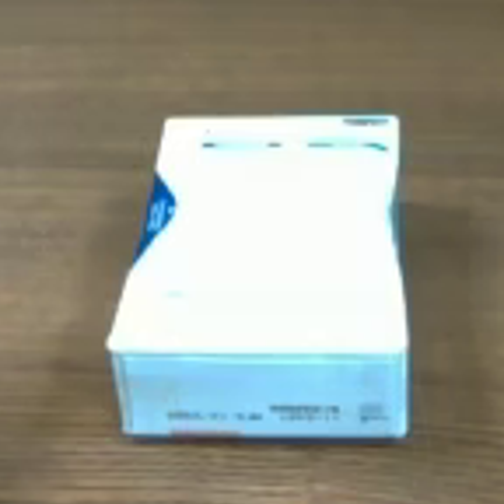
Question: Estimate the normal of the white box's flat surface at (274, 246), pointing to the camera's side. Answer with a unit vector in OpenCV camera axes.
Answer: [-0.07, -0.74, -0.67]

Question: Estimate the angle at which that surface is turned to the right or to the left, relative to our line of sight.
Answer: 5 degrees left

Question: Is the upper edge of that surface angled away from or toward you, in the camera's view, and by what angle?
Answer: 48 degrees away

